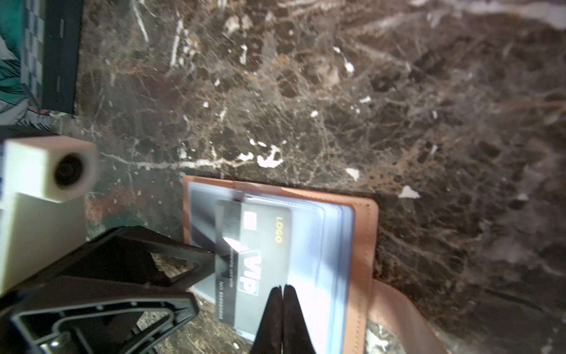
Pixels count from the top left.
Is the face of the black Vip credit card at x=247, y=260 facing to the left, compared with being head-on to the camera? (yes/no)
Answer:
Yes.
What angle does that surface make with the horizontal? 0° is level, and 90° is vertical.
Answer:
6 degrees.
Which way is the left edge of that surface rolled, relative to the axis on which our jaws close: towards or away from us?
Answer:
Away from us.
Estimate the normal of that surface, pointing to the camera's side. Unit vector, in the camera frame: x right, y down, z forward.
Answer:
x=-0.41, y=0.03, z=-0.91
